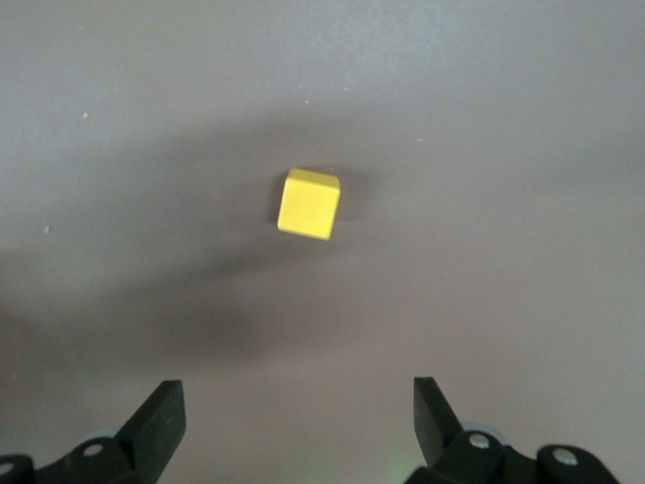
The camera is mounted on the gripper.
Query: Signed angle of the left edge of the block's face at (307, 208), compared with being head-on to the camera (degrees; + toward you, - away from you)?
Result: -6
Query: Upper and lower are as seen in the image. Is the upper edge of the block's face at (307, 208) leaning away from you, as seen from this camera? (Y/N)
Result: N
